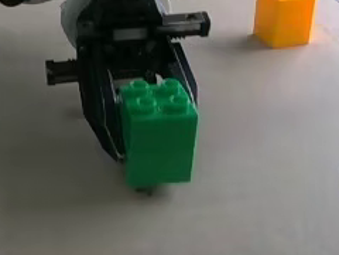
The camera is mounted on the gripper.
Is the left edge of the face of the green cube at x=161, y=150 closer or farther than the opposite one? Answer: closer
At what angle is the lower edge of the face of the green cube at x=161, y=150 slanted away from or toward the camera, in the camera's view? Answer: away from the camera by 38°
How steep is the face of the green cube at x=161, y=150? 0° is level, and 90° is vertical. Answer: 87°
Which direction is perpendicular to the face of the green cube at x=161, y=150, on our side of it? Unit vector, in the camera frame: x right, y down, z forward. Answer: x=0.16, y=0.58, z=-0.80
